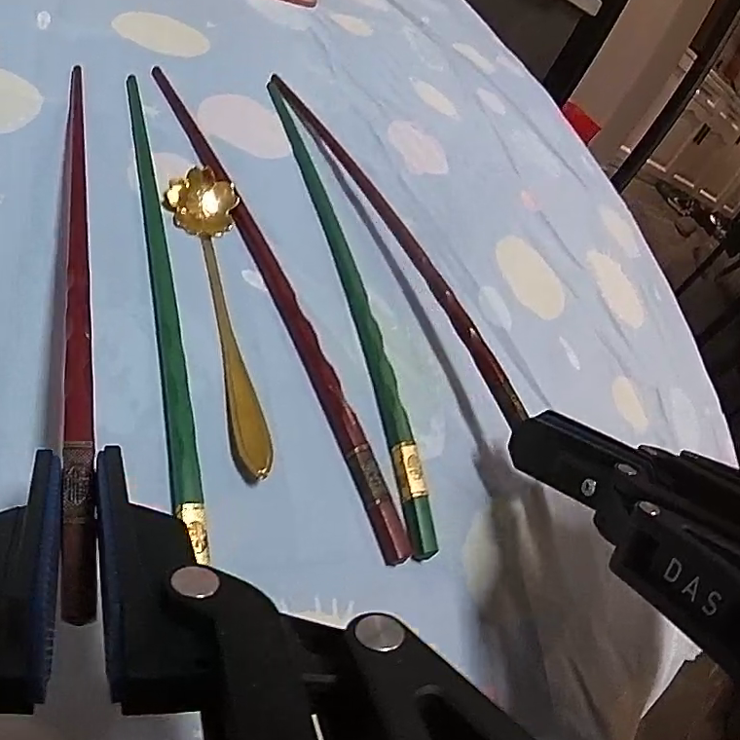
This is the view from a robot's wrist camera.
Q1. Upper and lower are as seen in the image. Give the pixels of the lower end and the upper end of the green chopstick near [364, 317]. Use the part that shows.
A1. [427, 558] and [269, 85]

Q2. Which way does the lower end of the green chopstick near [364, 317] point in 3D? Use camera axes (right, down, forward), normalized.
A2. (0.28, 0.87, -0.41)

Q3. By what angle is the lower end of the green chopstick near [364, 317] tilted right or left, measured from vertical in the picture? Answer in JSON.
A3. {"direction": "right", "degrees": 18}

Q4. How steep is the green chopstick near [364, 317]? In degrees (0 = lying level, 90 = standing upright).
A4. 1°

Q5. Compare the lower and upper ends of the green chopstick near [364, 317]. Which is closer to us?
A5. lower

